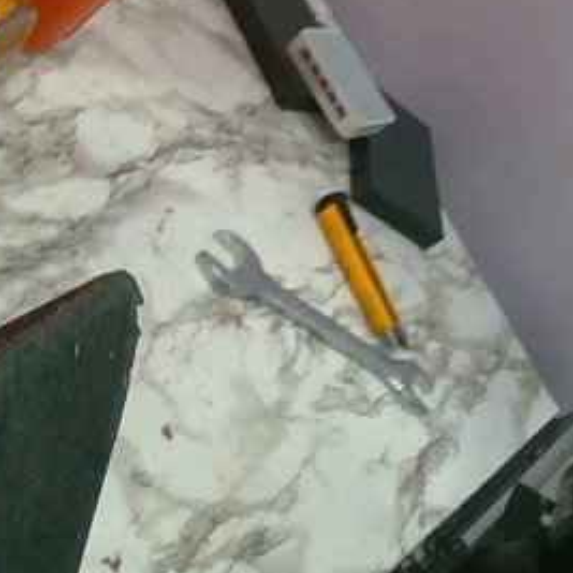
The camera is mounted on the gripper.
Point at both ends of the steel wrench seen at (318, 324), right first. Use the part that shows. (434, 400) and (201, 248)
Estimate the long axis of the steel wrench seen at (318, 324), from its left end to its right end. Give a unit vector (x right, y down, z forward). [0.74, 0.50, 0.45]
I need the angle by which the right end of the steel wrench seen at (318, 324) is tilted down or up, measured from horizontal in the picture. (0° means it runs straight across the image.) 33 degrees down
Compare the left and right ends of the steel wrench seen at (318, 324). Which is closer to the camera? left
